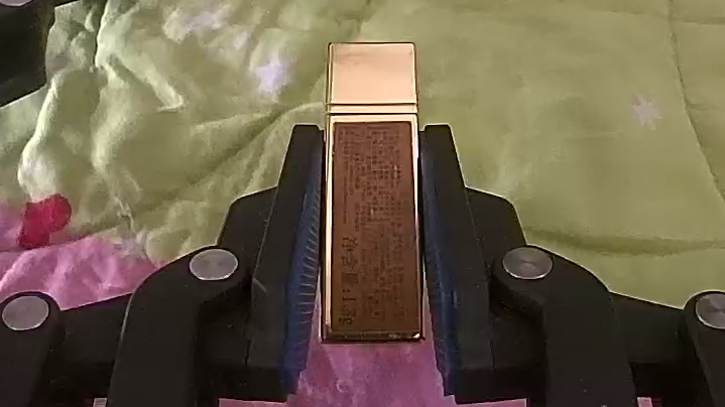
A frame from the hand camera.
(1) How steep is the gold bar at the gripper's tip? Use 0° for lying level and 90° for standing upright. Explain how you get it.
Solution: Ends: upper (372, 43); lower (373, 341)
Axis, lower to upper (right, down, forward): (0.01, -0.94, 0.33)
Up: (-0.11, -0.30, -0.95)
Result: 2 degrees
